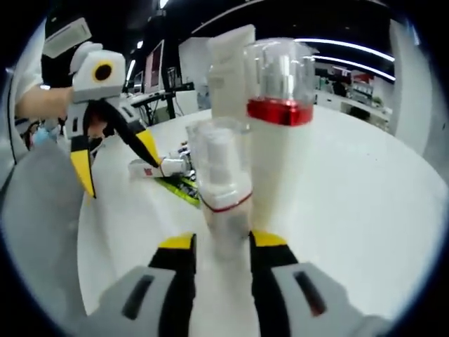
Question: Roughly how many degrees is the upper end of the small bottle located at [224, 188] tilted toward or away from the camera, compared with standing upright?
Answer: 13 degrees away

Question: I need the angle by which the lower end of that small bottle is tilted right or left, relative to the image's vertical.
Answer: 6 degrees right

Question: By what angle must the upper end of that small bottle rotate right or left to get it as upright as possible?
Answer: 0 degrees

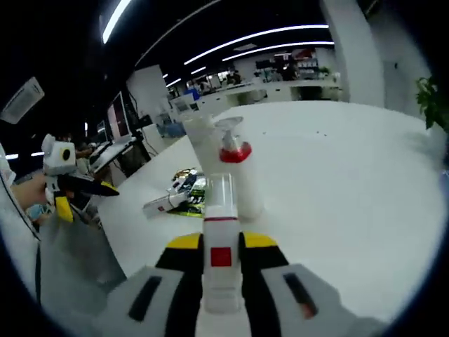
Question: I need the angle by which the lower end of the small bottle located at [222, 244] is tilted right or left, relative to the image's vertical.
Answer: 1 degree right

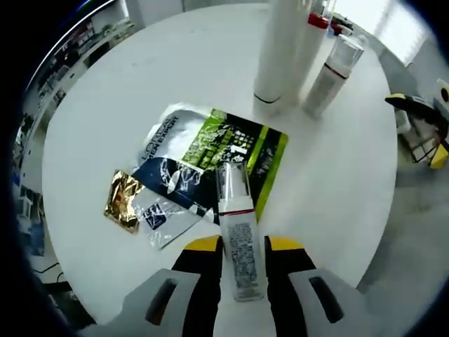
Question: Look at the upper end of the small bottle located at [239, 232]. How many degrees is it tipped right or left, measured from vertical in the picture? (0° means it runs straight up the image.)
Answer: 9 degrees left

